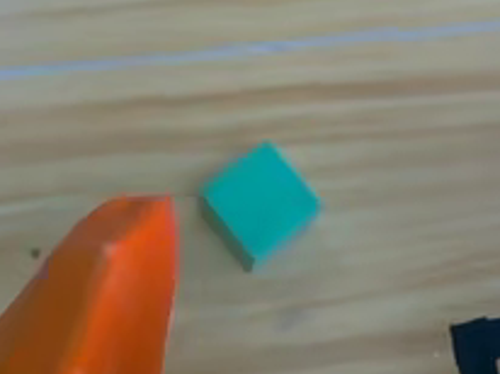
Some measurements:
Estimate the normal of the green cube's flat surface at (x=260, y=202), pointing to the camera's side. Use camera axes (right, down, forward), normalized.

x=0.04, y=-0.24, z=-0.97

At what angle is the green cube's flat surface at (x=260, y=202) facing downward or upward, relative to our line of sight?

13 degrees upward

